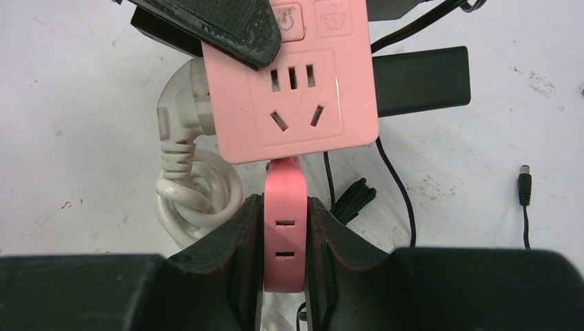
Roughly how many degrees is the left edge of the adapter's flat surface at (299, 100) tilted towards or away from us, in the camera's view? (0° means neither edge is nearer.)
towards by 4°
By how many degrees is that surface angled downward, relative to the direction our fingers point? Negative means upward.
-40
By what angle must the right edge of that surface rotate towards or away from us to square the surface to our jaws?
turn it towards us by 2°
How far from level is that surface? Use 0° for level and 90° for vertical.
32°
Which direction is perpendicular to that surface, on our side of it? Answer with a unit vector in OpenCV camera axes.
(0.05, 0.17, -0.98)
